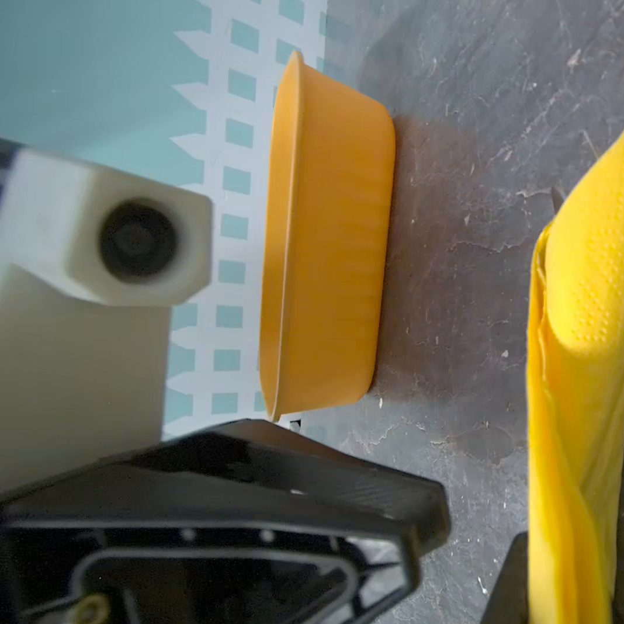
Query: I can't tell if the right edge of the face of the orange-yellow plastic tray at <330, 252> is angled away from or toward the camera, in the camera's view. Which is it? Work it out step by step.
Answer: Normal (right, down, forward): [0.34, 0.15, -0.93]
Result: Away from the camera
